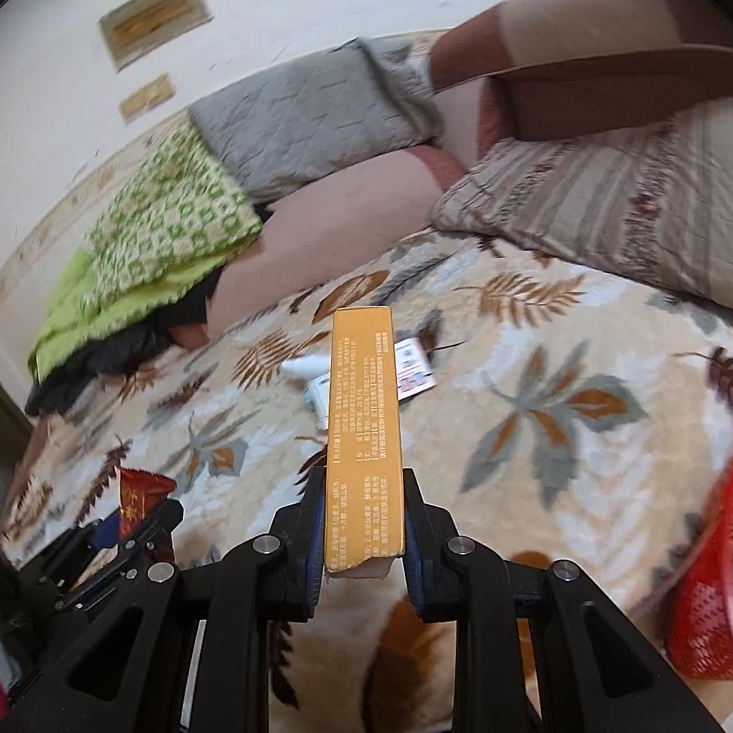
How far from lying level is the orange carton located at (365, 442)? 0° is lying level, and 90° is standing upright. 19 degrees
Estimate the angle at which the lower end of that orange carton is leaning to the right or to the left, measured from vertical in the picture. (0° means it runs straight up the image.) 1 degree right
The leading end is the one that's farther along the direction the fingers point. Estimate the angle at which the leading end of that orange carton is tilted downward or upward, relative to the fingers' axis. 44 degrees up
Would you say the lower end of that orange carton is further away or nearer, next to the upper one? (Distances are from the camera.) nearer
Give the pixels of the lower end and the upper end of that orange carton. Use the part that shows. (367, 577) and (362, 307)
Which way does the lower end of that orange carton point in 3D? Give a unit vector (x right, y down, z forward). [0.02, 0.82, -0.57]
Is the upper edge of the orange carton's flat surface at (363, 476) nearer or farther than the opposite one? farther
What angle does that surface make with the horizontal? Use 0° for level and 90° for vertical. 25 degrees
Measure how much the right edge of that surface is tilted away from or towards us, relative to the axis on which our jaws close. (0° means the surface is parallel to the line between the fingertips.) 7 degrees towards
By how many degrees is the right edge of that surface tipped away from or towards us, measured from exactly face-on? 7 degrees towards
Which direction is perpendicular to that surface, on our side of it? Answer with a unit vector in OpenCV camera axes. [-0.10, -0.56, -0.82]
